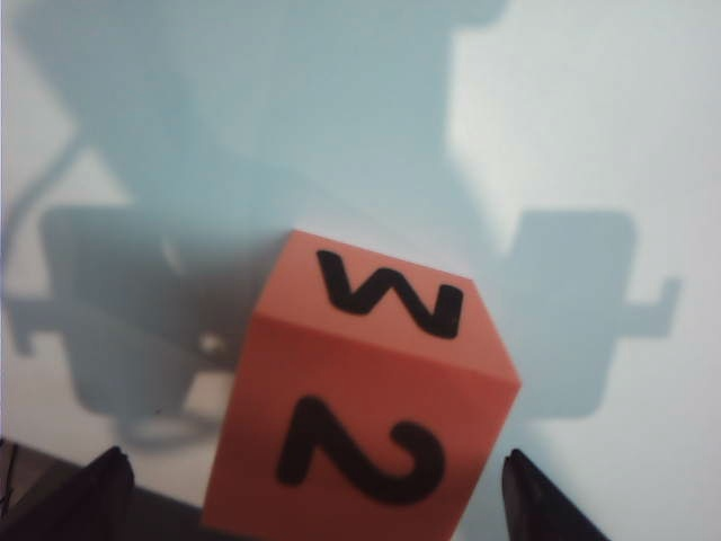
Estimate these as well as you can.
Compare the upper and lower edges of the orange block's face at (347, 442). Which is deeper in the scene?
the lower edge
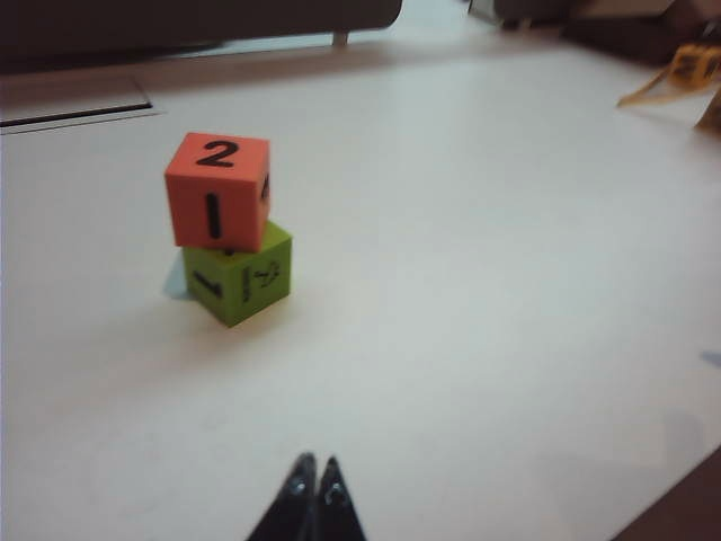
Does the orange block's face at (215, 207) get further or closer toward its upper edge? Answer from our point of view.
closer
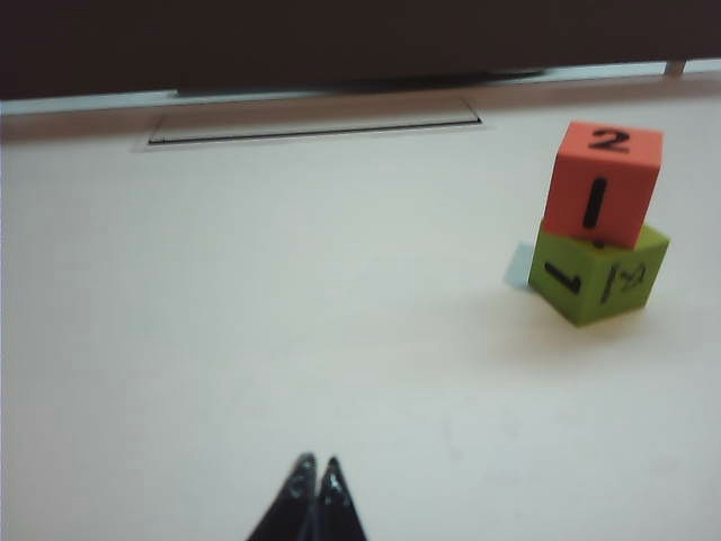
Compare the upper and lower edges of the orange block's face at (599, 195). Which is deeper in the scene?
the lower edge
